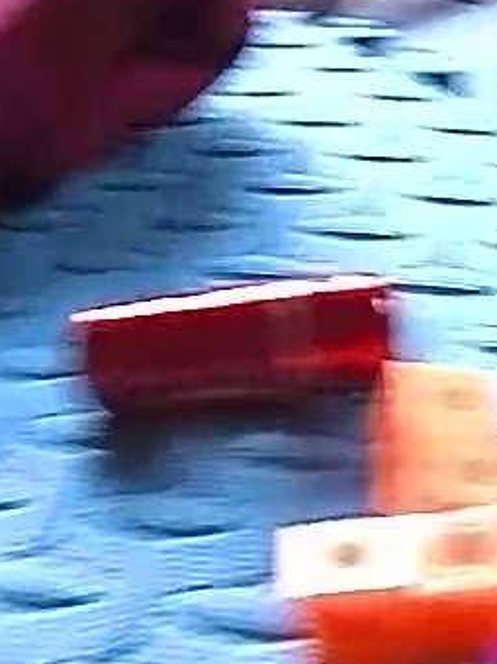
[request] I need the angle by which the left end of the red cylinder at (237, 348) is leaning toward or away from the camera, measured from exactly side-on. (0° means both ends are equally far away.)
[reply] 11° away from the camera.
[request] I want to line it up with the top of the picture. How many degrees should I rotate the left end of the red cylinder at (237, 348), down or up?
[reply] Turn it 6° up.
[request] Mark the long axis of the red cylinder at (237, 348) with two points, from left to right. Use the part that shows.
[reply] (76, 366) and (399, 333)
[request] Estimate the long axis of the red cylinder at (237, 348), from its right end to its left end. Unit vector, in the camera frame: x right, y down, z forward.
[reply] (-0.98, 0.10, 0.17)
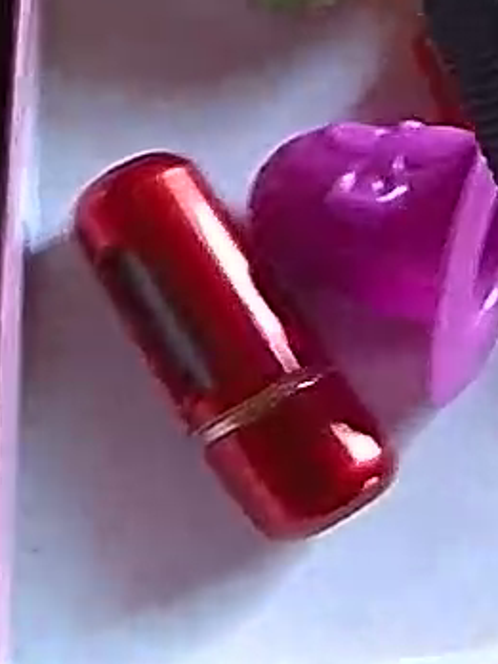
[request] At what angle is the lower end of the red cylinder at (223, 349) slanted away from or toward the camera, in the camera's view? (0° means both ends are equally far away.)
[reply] 6° toward the camera.
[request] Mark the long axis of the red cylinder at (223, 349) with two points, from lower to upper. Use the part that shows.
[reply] (334, 526) and (115, 165)
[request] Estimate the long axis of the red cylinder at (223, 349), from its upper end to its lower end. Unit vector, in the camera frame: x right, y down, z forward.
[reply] (0.50, 0.86, -0.10)
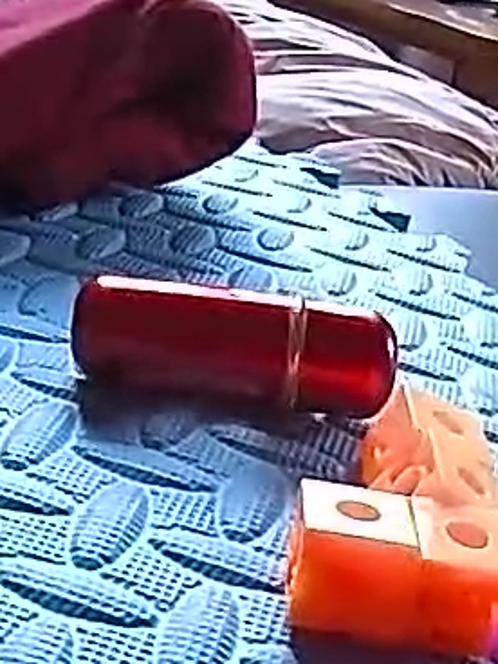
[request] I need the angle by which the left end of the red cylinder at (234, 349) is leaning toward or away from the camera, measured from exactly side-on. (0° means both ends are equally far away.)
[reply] 3° away from the camera.
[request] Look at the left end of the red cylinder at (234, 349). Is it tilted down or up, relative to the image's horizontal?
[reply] Up.
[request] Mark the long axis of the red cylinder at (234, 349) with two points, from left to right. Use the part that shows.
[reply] (72, 322) and (395, 382)
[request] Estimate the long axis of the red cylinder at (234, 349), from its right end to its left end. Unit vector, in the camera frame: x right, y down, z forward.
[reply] (-0.98, -0.17, 0.04)
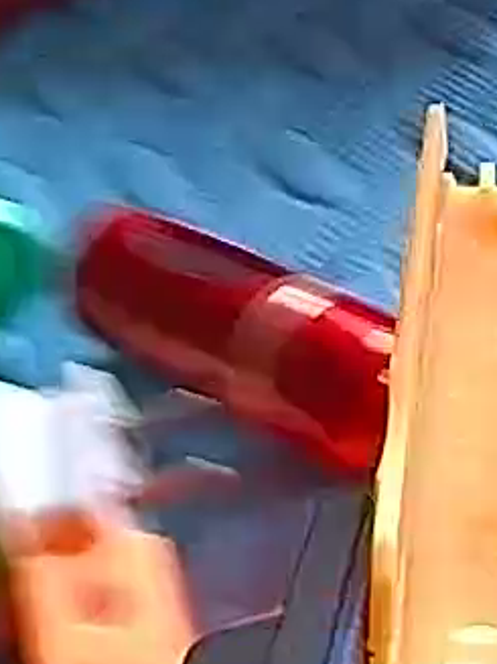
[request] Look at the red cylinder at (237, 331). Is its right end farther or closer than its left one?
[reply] Closer.
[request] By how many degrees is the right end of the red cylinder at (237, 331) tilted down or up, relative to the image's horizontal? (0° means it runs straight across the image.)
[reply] 28° down.
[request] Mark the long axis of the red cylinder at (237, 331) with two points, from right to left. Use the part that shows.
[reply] (404, 417) and (72, 241)
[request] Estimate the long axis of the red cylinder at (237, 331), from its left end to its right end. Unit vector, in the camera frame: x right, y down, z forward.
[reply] (0.72, 0.37, -0.59)
